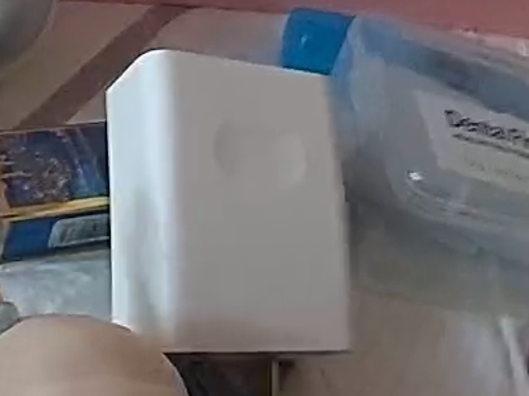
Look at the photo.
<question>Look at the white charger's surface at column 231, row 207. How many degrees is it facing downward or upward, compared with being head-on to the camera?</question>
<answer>17° up</answer>
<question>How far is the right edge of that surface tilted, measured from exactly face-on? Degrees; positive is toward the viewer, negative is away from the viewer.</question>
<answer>-30</answer>
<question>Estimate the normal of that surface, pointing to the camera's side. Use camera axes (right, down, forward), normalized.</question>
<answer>(0.51, -0.27, -0.82)</answer>
